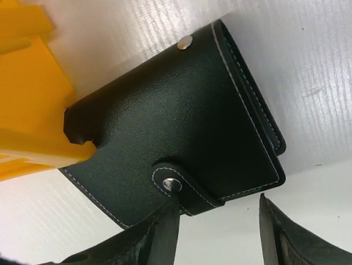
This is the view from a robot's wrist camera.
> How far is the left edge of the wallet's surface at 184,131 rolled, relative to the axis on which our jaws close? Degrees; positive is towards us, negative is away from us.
-4
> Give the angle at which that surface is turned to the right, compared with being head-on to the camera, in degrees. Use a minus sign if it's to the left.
-13
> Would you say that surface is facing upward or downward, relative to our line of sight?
Down
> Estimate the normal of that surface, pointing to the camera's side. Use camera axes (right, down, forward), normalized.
[-0.22, 0.45, -0.87]
